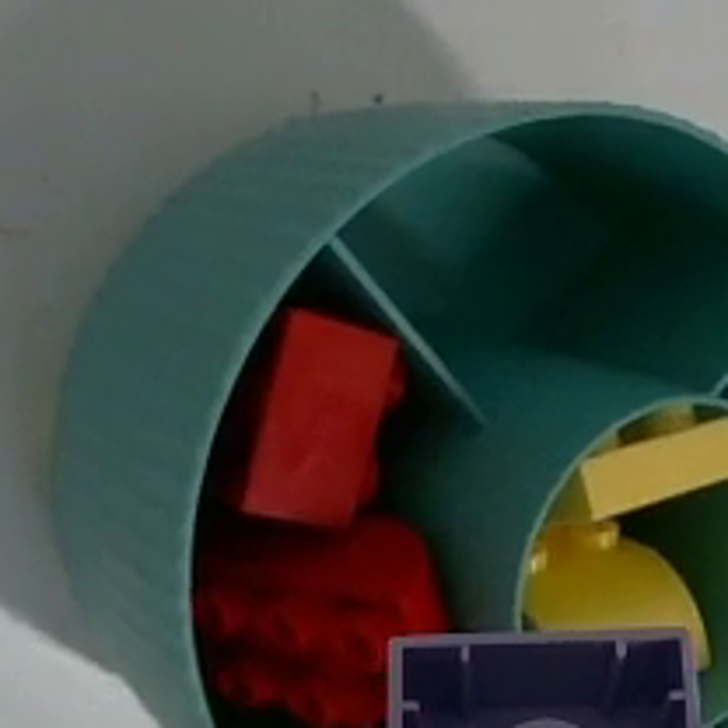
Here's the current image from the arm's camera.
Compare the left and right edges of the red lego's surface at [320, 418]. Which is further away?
right

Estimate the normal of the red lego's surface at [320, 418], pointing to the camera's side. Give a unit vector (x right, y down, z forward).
x=0.48, y=0.15, z=-0.86

